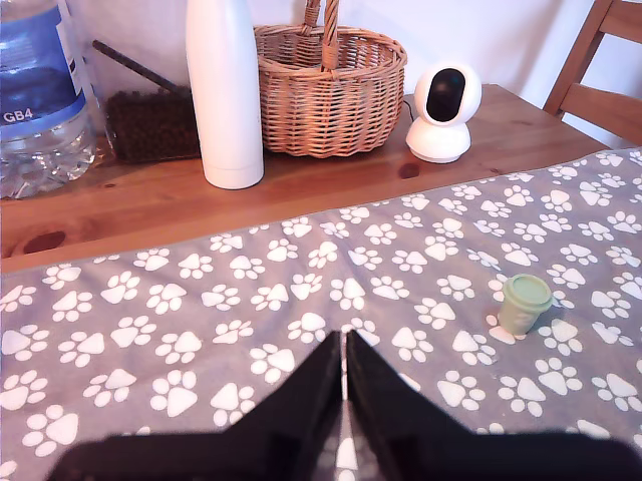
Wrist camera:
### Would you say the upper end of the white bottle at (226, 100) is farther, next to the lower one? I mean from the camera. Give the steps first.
Ends: upper (214, 0); lower (237, 188)
Axis, lower to upper (right, down, forward): (0.03, -0.73, -0.68)
Result: no

